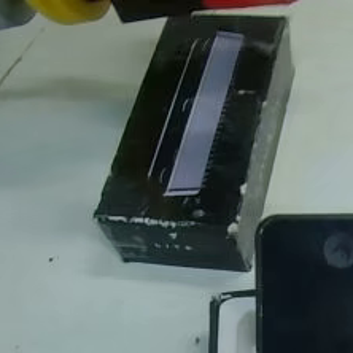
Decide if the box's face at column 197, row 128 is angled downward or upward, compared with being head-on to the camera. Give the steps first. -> Normal (right, down, forward): (-0.30, -0.68, -0.67)
Result: upward
